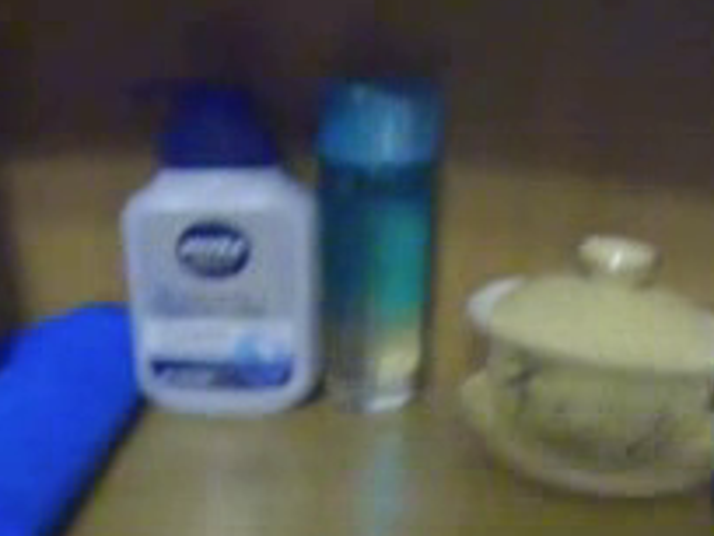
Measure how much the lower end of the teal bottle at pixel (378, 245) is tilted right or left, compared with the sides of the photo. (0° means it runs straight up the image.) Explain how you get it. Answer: Ends: lower (377, 412); upper (376, 82)
Result: 0 degrees
